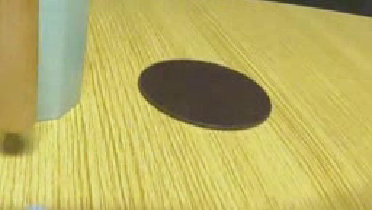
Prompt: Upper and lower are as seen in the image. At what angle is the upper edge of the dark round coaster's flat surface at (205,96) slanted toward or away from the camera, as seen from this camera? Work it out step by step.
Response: Normal (right, down, forward): x=0.22, y=-0.81, z=-0.54
Result: away by 58 degrees

